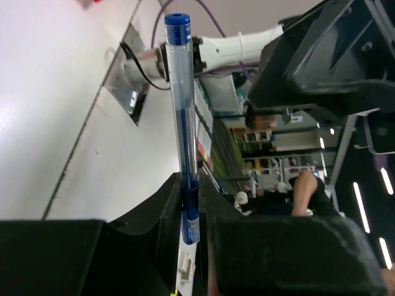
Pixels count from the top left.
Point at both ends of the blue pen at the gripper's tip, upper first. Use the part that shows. (x=178, y=13) and (x=192, y=243)
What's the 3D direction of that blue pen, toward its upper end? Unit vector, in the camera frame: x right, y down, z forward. (-0.02, -0.81, -0.59)
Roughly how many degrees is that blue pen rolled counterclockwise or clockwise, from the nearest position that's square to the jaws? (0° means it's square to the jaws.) counterclockwise by 1°
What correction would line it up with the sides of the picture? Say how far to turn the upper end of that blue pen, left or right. turn it right by 4°
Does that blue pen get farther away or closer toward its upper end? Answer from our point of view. closer
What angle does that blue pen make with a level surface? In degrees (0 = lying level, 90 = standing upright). 14°
